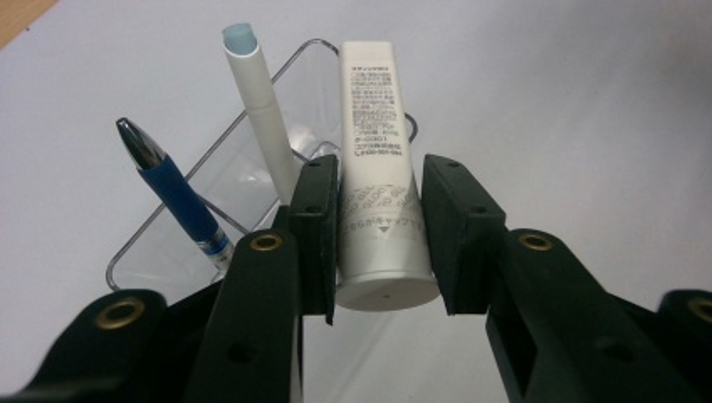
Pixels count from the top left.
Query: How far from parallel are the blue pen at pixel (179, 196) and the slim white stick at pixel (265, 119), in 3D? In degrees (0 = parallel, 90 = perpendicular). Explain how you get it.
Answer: Ends: lower (231, 266); upper (120, 118)
Axis, upper to lower (right, down, forward): x=0.16, y=0.67, z=0.72
Other ends: upper (234, 24); lower (293, 202)
Other axis, lower to upper: x=-0.10, y=-0.68, z=-0.73
Result: 4 deg
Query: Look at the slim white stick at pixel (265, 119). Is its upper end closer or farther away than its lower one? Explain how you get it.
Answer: Ends: upper (234, 24); lower (293, 202)
Axis, lower to upper (right, down, forward): x=-0.10, y=-0.68, z=-0.73
Result: closer
